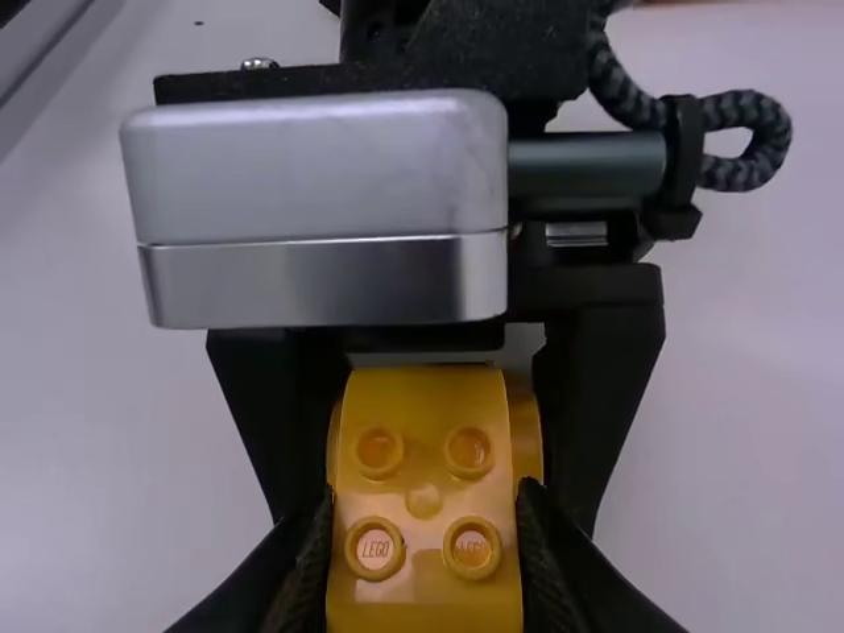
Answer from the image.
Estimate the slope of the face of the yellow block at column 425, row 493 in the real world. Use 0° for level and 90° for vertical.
5°.
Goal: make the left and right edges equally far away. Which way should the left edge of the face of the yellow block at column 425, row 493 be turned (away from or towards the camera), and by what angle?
Turn it towards the camera by 5°.
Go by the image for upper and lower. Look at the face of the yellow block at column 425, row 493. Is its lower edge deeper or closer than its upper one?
Closer.
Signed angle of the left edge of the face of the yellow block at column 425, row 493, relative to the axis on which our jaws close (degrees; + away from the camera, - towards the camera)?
4
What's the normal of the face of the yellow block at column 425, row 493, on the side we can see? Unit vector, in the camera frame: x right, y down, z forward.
x=-0.09, y=-0.51, z=-0.85
